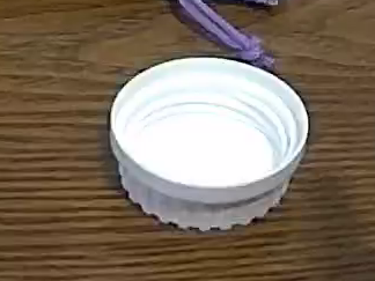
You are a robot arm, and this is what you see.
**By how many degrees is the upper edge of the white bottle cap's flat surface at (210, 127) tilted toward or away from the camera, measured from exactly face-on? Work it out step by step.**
Normal (right, down, forward): x=0.05, y=-0.67, z=-0.74
Result: 43° away.

